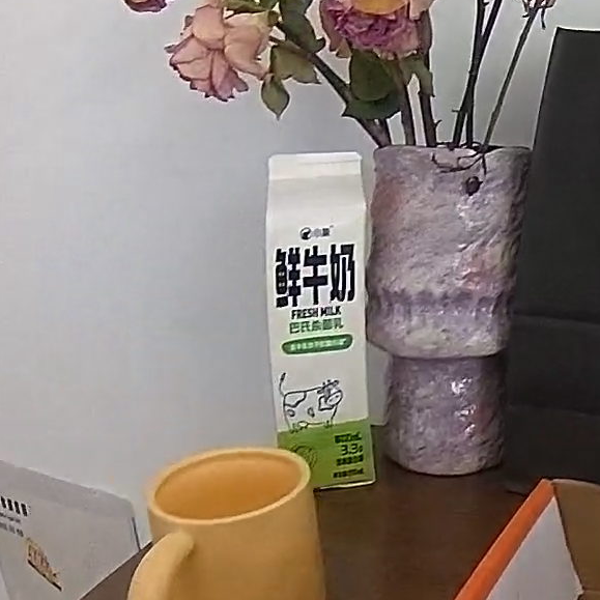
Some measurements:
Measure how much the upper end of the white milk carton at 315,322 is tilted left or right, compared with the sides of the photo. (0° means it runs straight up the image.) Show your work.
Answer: Ends: upper 316,152; lower 331,491
Result: 3° left
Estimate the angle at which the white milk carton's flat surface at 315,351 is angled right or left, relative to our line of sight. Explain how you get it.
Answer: Normal (right, down, forward): [0.05, 0.16, -0.99]
Result: 4° right
